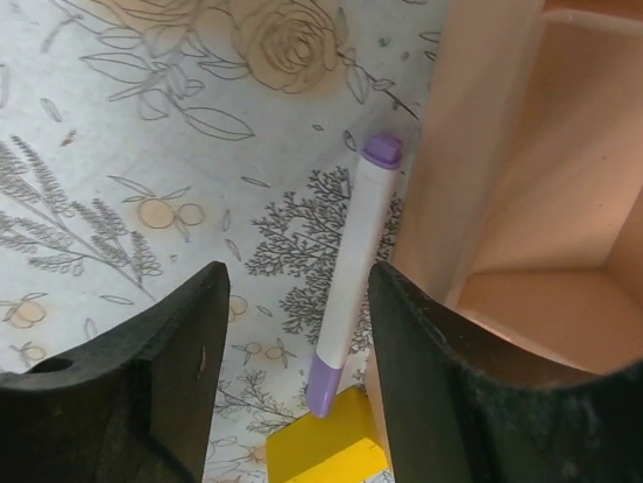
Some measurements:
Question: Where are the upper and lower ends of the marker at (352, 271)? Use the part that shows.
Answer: (388, 134) and (314, 415)

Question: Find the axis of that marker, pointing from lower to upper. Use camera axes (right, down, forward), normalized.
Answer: (0.18, -0.82, -0.55)

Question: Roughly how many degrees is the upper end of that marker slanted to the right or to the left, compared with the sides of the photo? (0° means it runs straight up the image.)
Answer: to the right by 15°

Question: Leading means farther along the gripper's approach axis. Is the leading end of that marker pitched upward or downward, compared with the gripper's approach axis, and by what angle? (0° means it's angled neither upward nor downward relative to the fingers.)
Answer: upward by 70°

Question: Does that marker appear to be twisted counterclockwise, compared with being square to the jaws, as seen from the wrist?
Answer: nope

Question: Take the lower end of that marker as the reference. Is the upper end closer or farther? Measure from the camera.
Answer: closer

